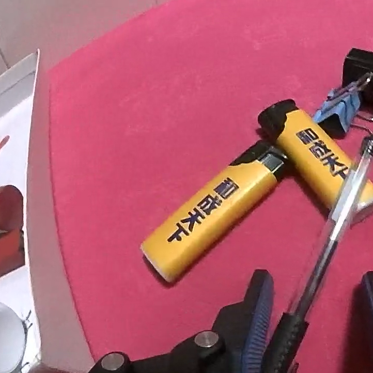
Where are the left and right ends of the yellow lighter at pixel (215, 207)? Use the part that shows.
(153, 268) and (280, 149)
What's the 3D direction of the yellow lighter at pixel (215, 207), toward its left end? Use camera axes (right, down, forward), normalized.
x=-0.75, y=0.65, z=-0.15
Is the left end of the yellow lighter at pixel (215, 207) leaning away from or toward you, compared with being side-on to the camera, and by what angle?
toward by 11 degrees
